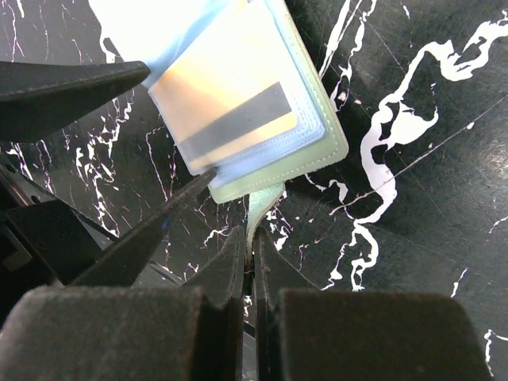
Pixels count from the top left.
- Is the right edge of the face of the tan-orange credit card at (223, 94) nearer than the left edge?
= Yes.
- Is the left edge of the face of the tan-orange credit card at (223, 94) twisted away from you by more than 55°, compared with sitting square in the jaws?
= No.
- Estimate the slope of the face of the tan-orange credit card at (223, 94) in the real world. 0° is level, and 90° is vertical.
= 7°.
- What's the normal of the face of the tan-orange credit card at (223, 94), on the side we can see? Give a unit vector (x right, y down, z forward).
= x=-0.59, y=0.40, z=-0.71
